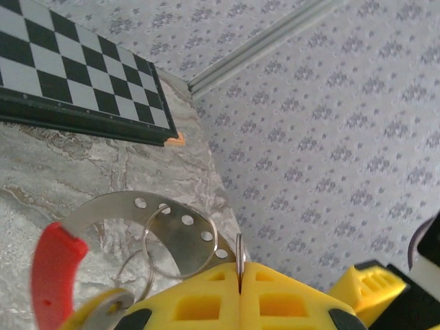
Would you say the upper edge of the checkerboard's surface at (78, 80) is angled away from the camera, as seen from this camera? Yep
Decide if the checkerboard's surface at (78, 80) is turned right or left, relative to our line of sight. Right
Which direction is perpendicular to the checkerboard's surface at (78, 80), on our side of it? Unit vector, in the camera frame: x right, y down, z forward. x=0.81, y=-0.40, z=-0.43
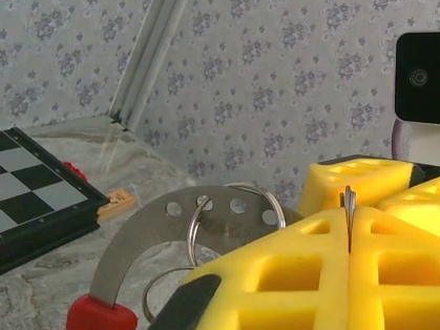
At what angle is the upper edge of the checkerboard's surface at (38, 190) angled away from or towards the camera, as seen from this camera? Away by 52°
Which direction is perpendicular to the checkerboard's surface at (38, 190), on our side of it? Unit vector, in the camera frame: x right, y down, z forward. x=0.35, y=-0.80, z=-0.48
